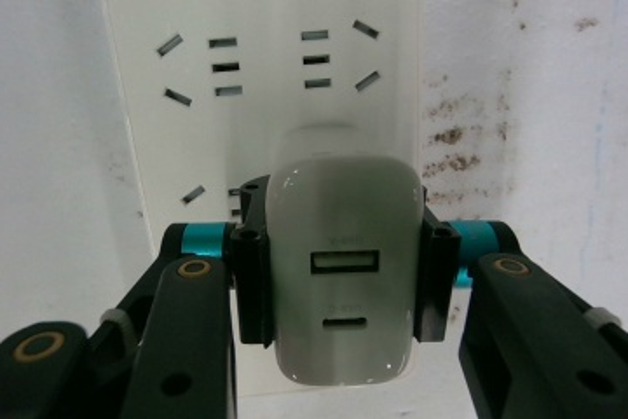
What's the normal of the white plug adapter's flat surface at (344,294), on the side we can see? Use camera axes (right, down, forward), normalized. x=0.07, y=0.24, z=-0.97
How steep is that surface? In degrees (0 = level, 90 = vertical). 4°
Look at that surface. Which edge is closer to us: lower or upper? the upper edge
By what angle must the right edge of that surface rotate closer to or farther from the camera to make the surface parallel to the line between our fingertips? 0°
